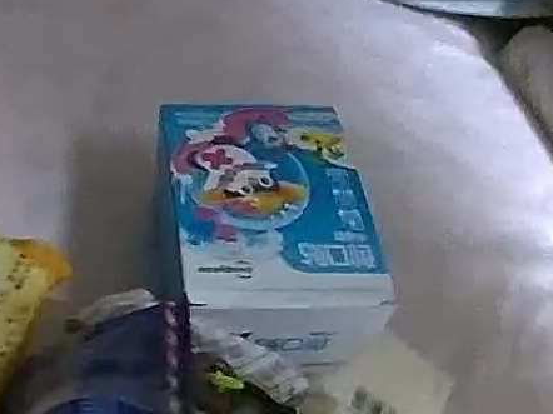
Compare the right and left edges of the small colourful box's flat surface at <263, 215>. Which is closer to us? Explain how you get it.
Normal (right, down, forward): (0.20, -0.65, -0.73)
Result: Left.

